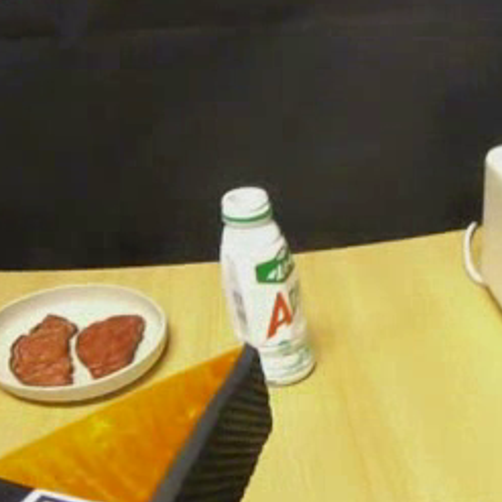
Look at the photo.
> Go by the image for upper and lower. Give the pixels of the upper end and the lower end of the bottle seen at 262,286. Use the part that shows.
236,188 and 292,382
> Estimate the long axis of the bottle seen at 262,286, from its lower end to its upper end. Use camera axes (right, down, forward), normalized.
[-0.20, -0.89, -0.40]
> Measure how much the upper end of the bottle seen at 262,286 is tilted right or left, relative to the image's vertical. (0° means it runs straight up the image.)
16° left.
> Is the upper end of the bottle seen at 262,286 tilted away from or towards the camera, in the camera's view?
Towards.
